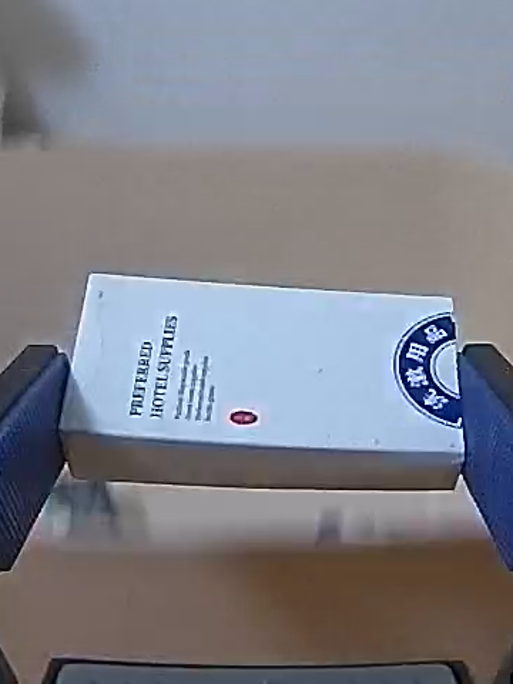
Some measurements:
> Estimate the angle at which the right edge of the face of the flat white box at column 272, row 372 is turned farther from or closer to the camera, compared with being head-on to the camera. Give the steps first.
Normal (right, down, forward): [0.02, -0.57, -0.82]
Result: 2 degrees farther from the camera
